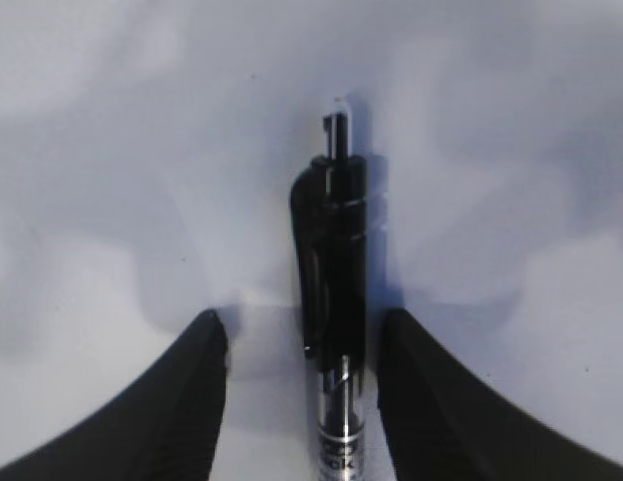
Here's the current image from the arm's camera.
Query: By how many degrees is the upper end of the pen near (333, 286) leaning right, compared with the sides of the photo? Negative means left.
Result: -2
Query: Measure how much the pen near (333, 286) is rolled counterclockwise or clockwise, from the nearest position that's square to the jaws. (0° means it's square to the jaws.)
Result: 3 degrees counterclockwise.
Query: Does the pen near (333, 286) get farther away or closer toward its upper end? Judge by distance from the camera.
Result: Closer.
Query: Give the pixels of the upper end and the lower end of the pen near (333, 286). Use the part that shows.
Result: (326, 112) and (341, 480)
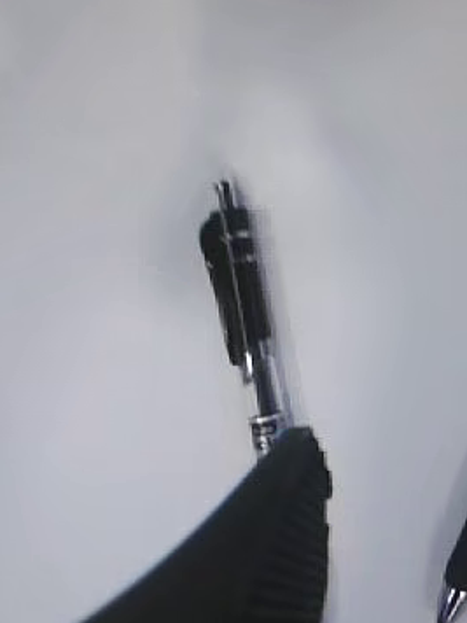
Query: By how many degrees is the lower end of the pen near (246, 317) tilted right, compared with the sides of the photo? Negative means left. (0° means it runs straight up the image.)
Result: 12
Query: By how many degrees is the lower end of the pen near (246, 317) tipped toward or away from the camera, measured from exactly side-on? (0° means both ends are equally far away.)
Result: 1 degree away.
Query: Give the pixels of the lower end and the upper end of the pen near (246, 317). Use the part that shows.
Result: (275, 453) and (216, 181)
